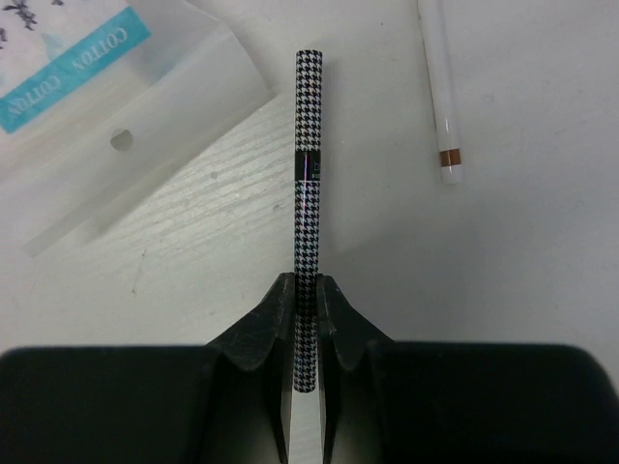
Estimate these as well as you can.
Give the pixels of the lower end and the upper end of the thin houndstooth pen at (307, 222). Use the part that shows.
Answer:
(304, 392) and (309, 50)
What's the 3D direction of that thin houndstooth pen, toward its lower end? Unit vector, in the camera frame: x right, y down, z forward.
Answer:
x=-0.02, y=0.99, z=0.11
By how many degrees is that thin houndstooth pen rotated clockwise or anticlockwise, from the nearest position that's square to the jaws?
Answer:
2° clockwise.
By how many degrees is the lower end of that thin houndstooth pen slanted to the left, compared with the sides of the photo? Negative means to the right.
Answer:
1
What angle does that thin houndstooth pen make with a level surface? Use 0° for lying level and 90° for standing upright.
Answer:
1°.
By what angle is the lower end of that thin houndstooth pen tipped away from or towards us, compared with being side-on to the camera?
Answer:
6° away from us.
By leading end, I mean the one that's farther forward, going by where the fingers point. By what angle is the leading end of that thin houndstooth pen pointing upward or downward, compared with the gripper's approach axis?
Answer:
47° upward.
